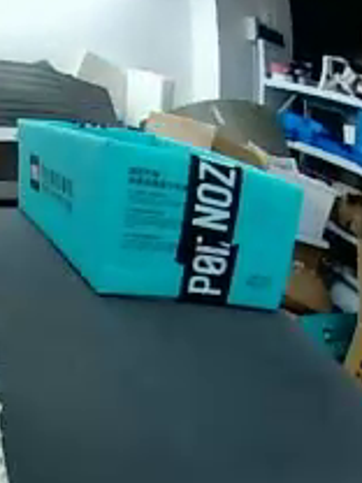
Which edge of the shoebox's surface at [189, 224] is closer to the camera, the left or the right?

left

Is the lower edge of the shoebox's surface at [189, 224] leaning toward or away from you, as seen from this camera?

away

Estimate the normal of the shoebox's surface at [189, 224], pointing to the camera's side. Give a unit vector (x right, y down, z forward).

x=0.45, y=0.32, z=-0.83

